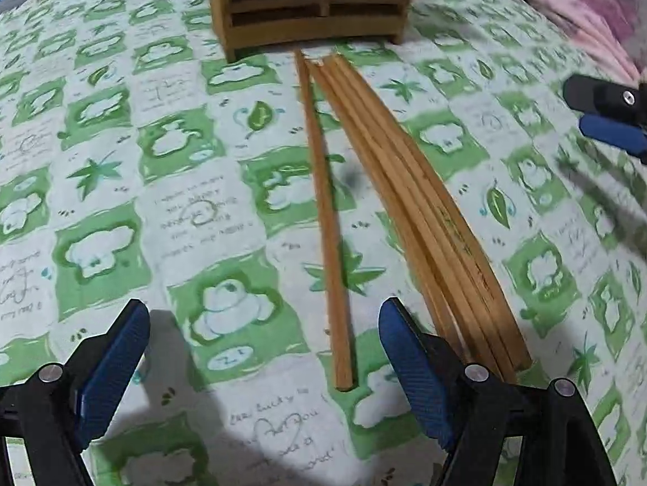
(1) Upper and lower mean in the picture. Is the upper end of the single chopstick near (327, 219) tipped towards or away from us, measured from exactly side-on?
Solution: away
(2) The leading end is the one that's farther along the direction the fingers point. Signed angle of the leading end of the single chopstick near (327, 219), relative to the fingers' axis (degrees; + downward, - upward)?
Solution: -43
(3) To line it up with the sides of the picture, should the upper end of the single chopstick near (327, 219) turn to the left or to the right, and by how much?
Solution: turn it 8° right
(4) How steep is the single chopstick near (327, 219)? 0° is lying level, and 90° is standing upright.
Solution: 0°
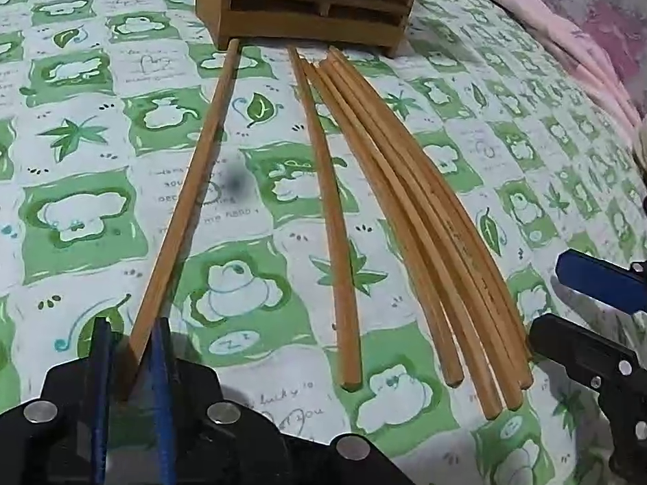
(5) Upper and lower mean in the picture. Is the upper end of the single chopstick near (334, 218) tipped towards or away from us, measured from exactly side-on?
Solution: away
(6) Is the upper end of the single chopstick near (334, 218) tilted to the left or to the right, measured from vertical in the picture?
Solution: left
